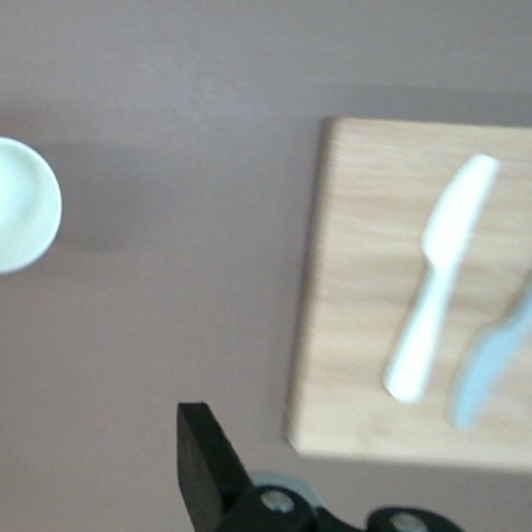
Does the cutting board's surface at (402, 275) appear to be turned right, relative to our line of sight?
yes
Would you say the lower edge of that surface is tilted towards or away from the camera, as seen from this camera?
away from the camera
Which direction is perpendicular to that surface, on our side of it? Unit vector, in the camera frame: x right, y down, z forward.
x=0.32, y=0.25, z=-0.91
